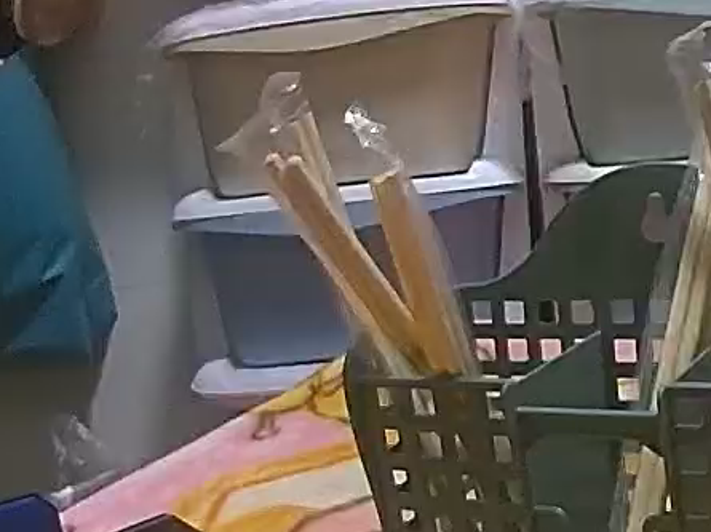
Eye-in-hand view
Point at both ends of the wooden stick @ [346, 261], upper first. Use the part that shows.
[277, 150] and [420, 370]
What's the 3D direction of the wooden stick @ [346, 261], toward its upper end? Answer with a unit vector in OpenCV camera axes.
(-0.54, -0.79, -0.30)
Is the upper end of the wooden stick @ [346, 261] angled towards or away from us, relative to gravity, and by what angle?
towards by 11°
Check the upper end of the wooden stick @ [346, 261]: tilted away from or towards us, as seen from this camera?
towards
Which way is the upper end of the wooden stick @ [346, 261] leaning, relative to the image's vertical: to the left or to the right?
left
